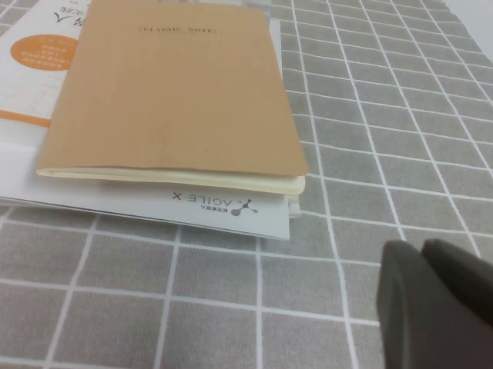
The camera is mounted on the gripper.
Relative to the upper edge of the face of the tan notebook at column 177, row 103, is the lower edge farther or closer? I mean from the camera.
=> closer
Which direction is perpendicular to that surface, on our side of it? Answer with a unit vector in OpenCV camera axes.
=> [0.11, -0.72, -0.69]
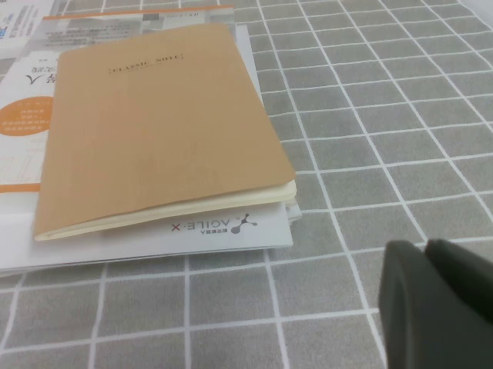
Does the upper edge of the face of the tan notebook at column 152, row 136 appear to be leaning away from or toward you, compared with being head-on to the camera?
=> away
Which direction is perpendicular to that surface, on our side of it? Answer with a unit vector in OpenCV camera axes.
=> [-0.09, -0.72, -0.69]
